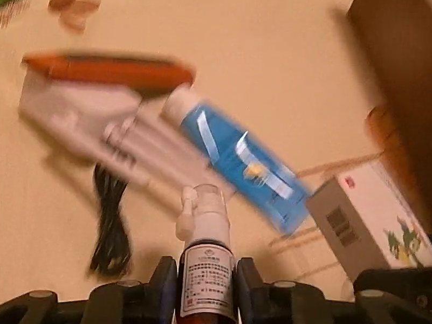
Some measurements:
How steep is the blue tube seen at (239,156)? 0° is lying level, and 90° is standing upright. 11 degrees
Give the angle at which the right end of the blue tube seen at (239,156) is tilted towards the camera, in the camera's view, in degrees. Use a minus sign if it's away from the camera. 3
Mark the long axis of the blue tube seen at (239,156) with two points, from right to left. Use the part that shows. (304,220) and (172,92)
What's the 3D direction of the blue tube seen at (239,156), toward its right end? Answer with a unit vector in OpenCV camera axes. x=0.71, y=0.70, z=-0.08
